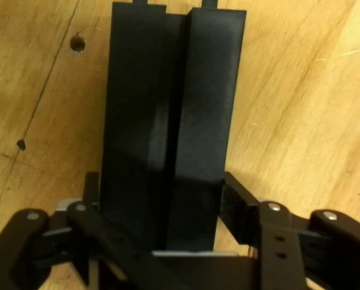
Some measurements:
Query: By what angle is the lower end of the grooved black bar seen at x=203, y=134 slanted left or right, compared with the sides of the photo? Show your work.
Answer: Ends: lower x=189, y=253; upper x=220, y=7
Result: left by 7°
